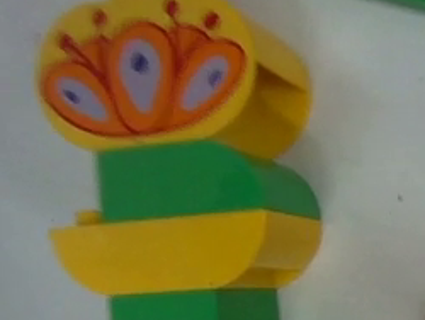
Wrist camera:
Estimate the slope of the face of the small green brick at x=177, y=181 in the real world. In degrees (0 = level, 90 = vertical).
1 degree.

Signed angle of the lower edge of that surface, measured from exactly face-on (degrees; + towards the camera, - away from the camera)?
8

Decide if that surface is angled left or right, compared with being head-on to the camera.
Left.

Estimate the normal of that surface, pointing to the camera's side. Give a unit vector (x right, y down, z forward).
[-0.54, -0.14, -0.83]

